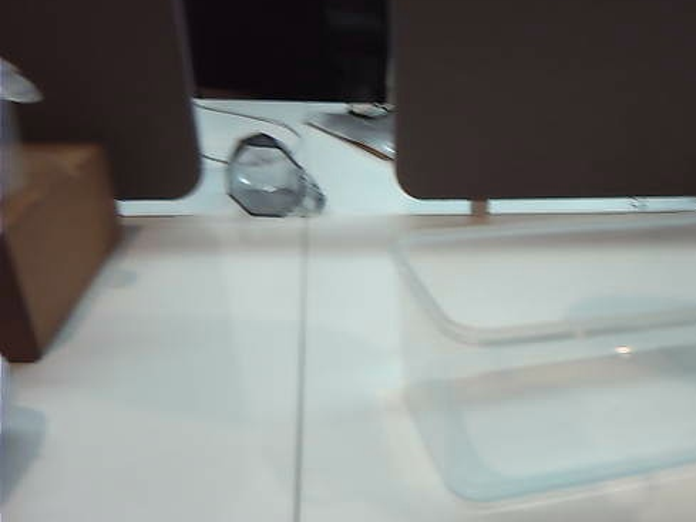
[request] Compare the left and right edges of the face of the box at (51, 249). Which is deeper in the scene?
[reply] Right
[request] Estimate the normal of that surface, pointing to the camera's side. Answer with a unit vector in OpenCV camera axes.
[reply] (1.00, -0.07, 0.04)
